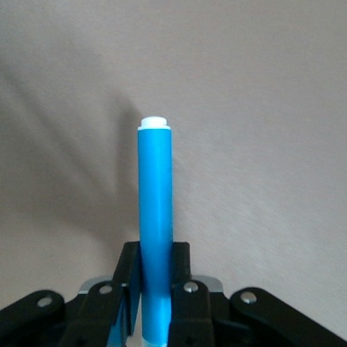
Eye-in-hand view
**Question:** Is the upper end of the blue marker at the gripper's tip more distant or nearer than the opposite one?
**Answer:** Nearer

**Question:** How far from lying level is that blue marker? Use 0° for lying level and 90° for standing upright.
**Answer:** 0°

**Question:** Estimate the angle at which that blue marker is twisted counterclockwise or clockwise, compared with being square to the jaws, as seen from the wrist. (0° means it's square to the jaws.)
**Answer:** 1° clockwise

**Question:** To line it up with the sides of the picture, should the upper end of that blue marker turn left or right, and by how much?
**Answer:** 0°

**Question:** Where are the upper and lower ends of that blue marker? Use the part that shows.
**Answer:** <156, 116> and <156, 346>

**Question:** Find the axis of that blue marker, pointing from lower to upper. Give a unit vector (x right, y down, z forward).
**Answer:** x=0.00, y=-0.99, z=-0.13

